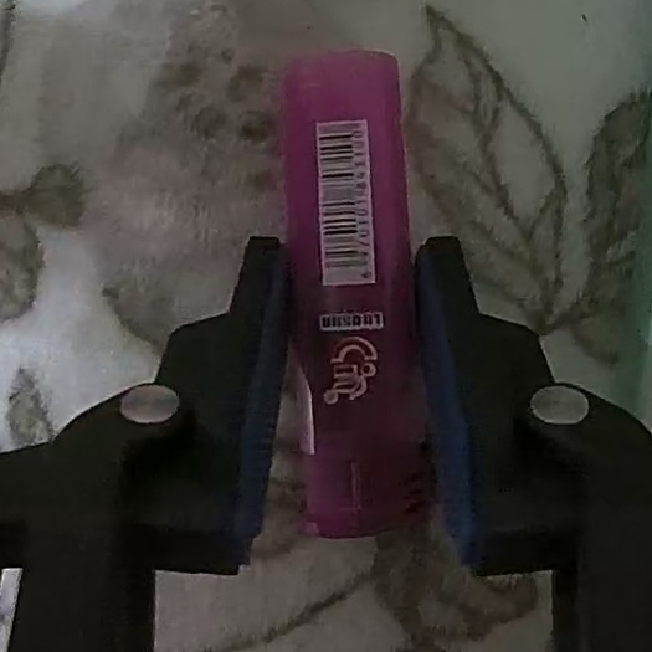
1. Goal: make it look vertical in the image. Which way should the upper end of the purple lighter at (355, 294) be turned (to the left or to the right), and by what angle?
turn it 4 degrees right
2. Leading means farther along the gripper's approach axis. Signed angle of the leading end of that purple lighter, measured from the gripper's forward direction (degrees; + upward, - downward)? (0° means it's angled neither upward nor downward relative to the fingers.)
57
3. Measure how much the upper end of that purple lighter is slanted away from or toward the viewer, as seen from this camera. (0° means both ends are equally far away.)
0 degrees
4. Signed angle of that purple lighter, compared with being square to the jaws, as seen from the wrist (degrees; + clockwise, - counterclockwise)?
-5
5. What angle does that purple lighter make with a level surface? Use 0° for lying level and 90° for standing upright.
0 degrees
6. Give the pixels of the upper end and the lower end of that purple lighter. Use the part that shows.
(338, 52) and (372, 535)
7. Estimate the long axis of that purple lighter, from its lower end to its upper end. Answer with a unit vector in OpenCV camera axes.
(-0.06, -1.00, -0.04)
